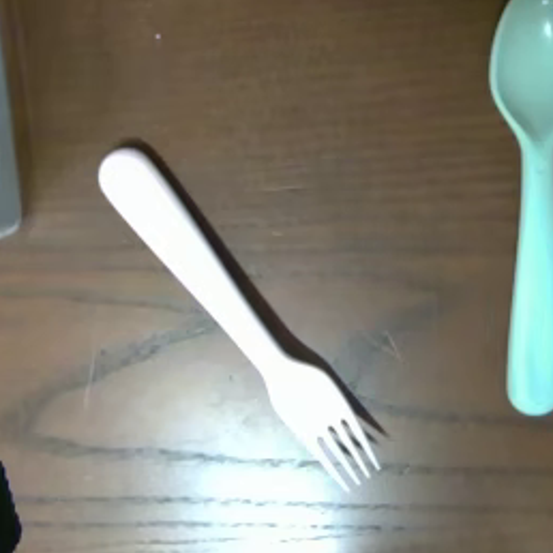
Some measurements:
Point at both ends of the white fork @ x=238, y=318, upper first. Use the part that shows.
x=108, y=155 and x=367, y=477
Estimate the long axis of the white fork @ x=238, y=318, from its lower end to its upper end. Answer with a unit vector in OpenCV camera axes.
(-0.62, -0.78, -0.08)
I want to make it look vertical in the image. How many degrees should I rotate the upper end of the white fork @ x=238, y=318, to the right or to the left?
Turn it to the right by 39°.
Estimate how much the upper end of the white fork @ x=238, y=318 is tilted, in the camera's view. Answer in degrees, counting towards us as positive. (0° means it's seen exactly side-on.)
6
